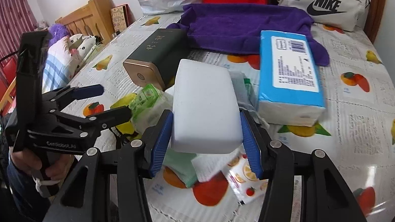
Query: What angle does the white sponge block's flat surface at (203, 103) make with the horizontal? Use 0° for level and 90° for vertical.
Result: 16 degrees
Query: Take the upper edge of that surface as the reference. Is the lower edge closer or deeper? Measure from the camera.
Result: closer
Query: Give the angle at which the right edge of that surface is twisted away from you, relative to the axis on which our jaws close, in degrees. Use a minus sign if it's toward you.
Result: 8
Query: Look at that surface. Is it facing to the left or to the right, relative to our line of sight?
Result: right
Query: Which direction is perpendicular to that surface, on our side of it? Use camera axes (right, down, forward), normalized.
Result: x=0.09, y=-0.52, z=-0.85
